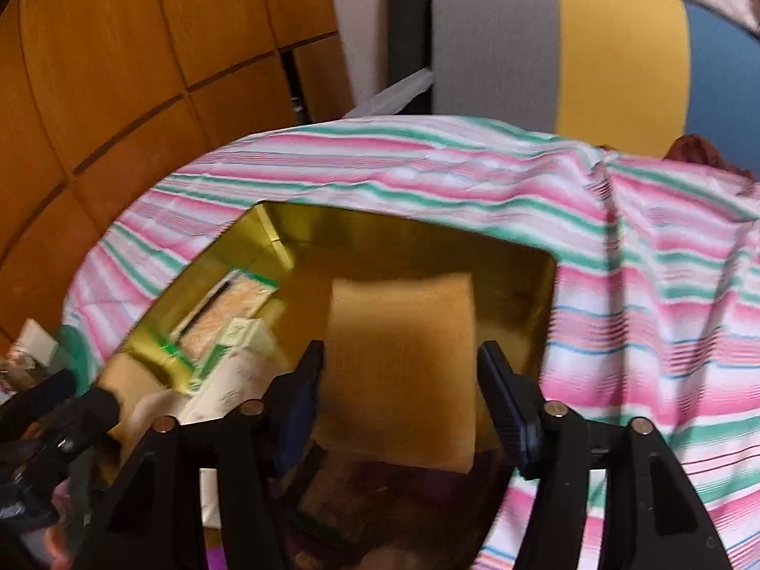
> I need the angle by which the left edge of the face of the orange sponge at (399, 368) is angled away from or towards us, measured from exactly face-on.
6° away from us
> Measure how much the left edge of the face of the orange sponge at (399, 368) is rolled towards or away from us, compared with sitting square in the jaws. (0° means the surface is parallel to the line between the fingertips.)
6° away from us
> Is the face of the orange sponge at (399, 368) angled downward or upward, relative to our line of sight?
upward
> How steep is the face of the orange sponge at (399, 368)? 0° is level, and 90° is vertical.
14°
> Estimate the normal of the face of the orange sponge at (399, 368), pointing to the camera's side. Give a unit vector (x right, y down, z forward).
x=-0.16, y=-0.44, z=-0.88
